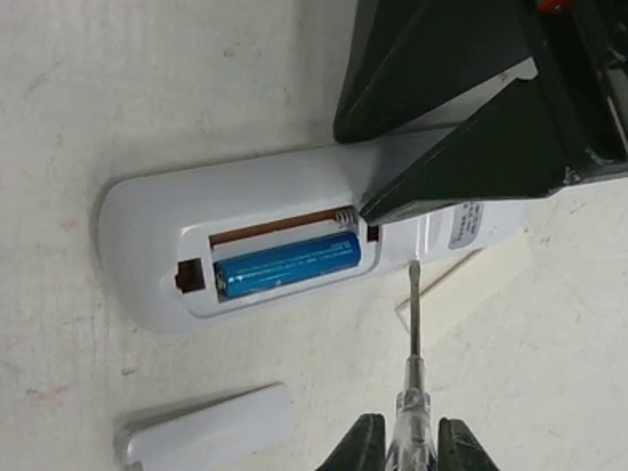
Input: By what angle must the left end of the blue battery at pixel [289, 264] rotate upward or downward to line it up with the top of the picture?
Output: turn it 14° up
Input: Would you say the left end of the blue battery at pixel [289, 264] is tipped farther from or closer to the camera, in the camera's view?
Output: closer
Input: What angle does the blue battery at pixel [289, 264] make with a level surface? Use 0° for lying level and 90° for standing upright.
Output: 1°
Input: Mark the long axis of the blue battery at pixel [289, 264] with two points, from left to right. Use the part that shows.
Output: [215, 283] and [360, 247]
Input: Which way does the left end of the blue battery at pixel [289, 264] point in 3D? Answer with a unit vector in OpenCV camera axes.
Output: x=-0.91, y=0.22, z=-0.36
